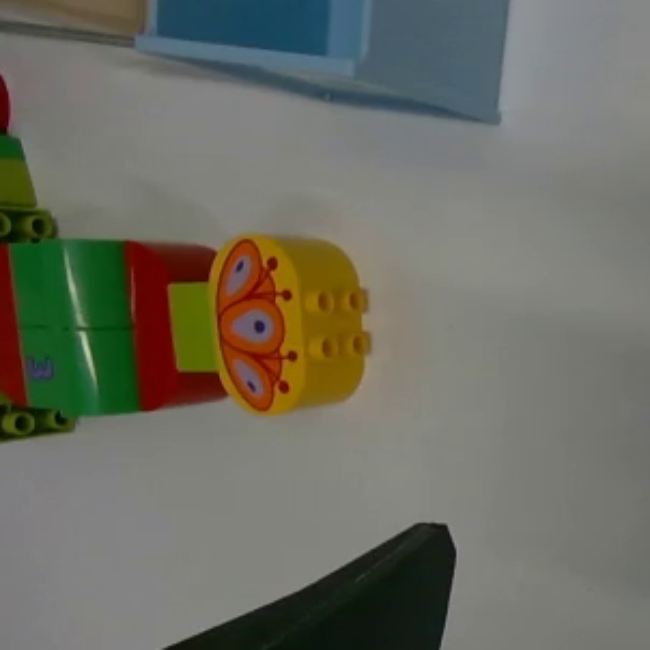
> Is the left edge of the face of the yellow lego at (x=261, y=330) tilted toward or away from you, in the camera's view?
away
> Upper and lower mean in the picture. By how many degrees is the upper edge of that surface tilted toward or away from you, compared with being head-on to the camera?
toward by 7 degrees
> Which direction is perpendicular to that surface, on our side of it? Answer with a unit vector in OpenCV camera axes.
[-0.64, 0.08, -0.76]
